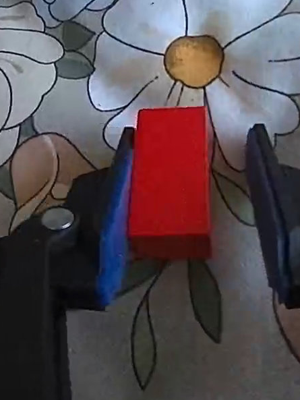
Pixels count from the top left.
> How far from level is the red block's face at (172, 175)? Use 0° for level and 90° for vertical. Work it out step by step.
Normal (right, down, forward): [-0.16, -0.42, -0.90]
Up: [-0.30, -0.25, -0.92]
Result: 13°
